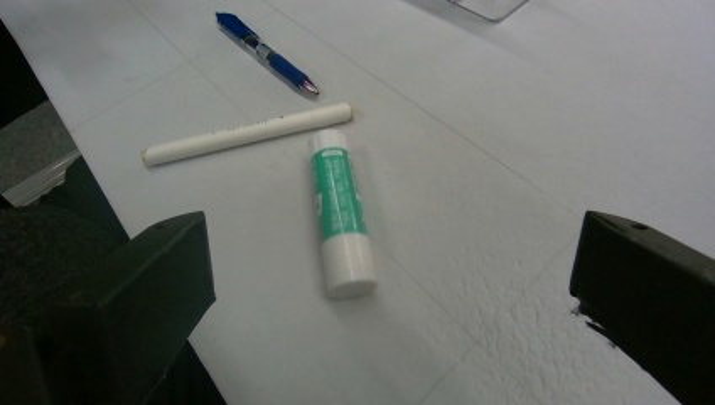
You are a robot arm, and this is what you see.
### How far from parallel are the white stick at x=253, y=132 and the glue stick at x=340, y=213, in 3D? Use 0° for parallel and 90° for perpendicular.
89°

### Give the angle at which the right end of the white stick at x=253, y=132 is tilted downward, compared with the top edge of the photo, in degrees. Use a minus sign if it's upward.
-13

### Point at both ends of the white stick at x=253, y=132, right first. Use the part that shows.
x=351, y=110 and x=142, y=158

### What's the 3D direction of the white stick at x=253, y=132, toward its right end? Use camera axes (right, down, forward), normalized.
(0.97, -0.23, 0.02)

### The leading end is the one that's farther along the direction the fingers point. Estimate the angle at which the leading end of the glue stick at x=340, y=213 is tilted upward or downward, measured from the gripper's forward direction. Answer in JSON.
{"direction": "up", "degrees": 41}

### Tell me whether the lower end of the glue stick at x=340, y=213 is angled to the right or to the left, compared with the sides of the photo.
right

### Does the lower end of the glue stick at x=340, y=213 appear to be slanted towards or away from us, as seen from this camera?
towards

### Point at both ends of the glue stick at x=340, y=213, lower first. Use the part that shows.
x=355, y=296 and x=324, y=130

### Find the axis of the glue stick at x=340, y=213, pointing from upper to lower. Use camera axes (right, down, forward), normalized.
(0.19, 0.84, -0.51)

